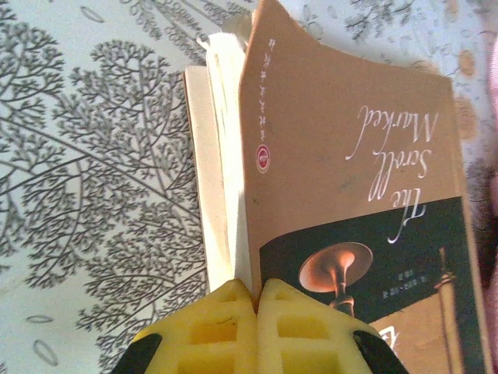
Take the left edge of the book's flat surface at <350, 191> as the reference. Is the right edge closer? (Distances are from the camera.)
no
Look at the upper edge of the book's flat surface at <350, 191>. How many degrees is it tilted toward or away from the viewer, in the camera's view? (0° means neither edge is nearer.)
away by 4°
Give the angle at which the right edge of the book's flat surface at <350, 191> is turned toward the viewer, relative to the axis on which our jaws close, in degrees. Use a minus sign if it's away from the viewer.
-32
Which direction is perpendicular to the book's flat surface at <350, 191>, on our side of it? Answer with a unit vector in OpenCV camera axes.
x=0.51, y=-0.05, z=-0.86
